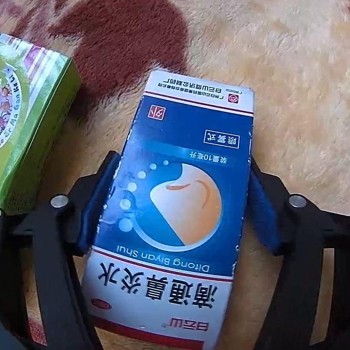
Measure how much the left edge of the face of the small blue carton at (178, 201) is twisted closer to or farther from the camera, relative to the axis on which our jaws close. 1° closer
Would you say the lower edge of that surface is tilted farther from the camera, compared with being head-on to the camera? no
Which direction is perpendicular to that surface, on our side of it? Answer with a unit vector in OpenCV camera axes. (0.01, -0.31, -0.95)
